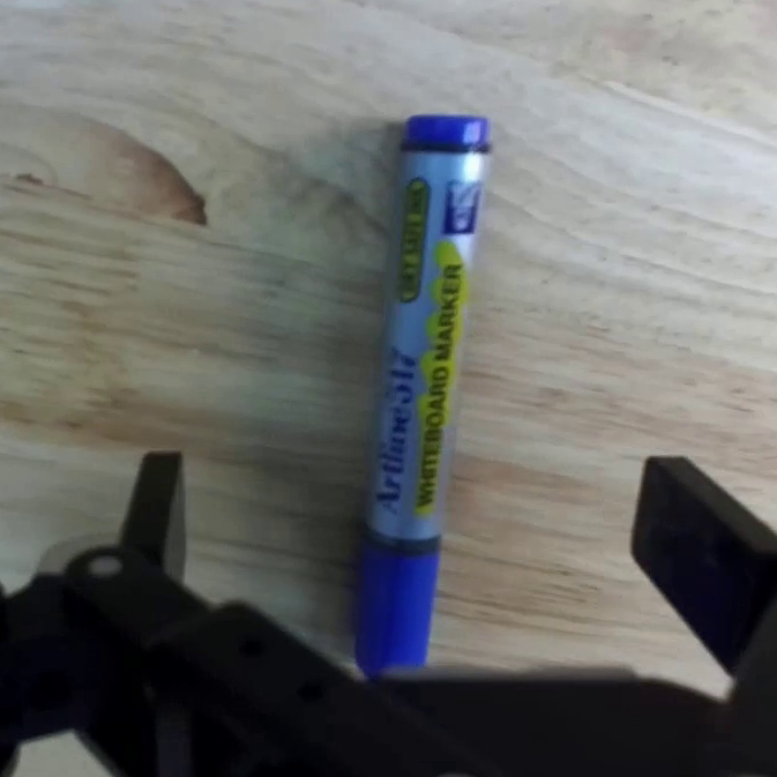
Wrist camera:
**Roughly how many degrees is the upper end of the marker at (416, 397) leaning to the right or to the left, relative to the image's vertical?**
right by 5°

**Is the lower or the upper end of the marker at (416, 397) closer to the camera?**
upper

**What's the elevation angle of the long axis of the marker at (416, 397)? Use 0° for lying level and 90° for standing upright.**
1°

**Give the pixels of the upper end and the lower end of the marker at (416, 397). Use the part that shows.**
(442, 114) and (391, 679)

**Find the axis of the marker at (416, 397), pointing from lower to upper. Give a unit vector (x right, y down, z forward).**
x=0.08, y=-0.95, z=-0.29

